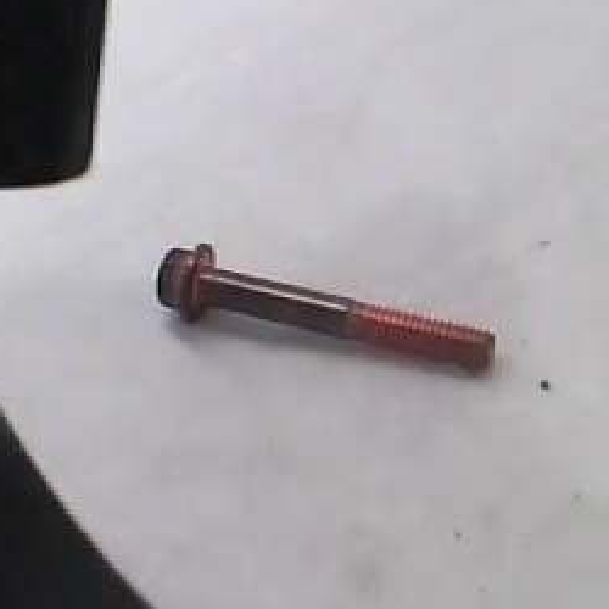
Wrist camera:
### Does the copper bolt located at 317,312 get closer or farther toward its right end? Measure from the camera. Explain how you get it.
Ends: right 494,355; left 158,272
Axis, left to right (right, down, forward): x=0.95, y=0.23, z=-0.21
Result: Closer

